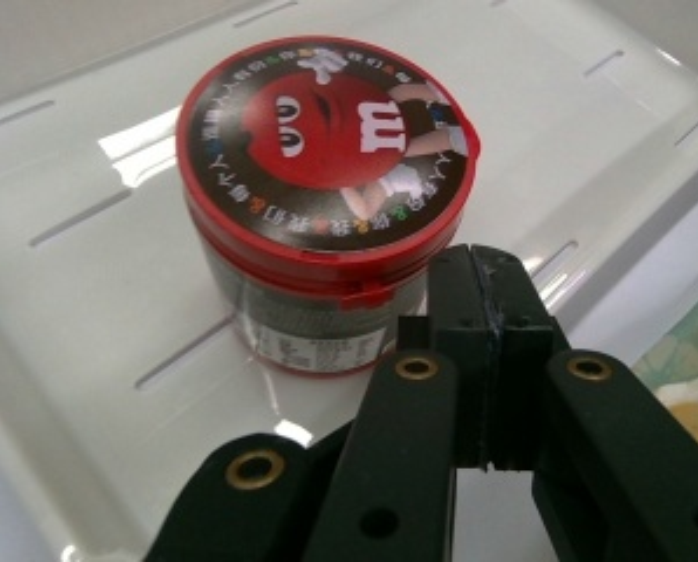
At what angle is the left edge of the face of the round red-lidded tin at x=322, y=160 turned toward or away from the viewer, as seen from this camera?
0 degrees
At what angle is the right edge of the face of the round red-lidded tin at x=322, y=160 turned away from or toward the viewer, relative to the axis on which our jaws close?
away by 9 degrees
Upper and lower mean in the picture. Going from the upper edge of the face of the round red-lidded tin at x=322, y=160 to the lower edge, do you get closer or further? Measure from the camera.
closer
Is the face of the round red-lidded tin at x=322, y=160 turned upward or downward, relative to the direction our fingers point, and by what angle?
up by 42 degrees
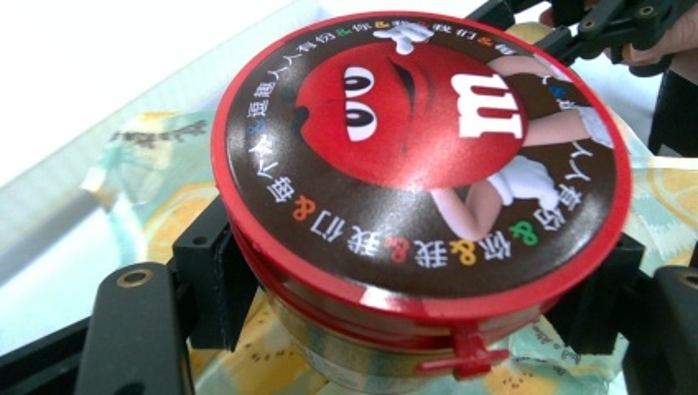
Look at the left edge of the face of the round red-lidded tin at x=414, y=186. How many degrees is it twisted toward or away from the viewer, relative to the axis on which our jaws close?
toward by 1 degree
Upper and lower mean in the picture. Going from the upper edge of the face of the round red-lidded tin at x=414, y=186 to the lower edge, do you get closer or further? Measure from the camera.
closer
